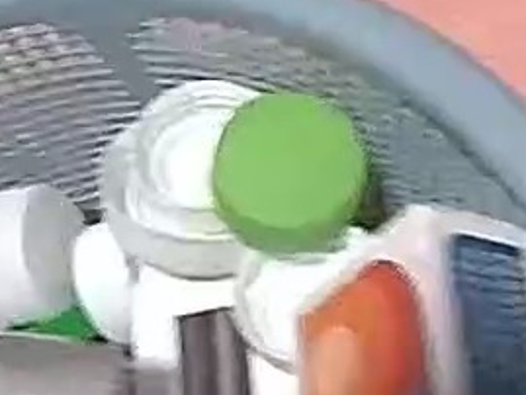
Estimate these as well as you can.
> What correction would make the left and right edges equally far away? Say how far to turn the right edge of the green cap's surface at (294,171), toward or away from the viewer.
turn it away from the viewer by 7 deg
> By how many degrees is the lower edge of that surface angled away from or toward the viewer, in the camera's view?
toward by 20 deg
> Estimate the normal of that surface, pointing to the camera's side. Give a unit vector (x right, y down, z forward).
(-0.14, -0.31, -0.94)
